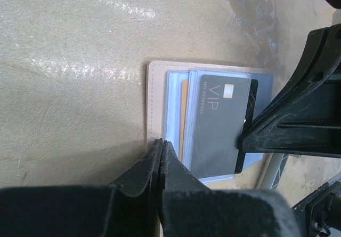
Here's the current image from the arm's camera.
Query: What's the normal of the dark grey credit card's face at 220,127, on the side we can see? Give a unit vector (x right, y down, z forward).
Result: x=0.37, y=0.23, z=-0.90
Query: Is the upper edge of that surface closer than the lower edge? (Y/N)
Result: Y
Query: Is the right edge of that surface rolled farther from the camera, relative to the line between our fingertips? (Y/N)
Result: Y
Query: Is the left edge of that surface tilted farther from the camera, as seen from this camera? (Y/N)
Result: N
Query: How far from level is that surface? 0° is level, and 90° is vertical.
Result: 17 degrees
